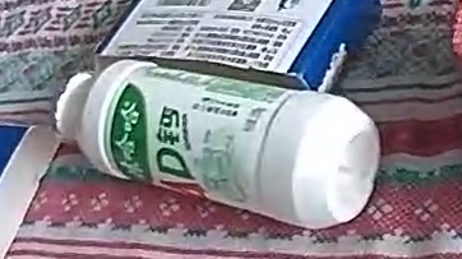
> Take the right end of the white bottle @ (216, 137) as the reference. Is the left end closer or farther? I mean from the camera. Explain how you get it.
Ends: left (58, 99); right (375, 177)
Axis, right to left (right, down, forward): x=-0.80, y=-0.20, z=0.56
Result: farther
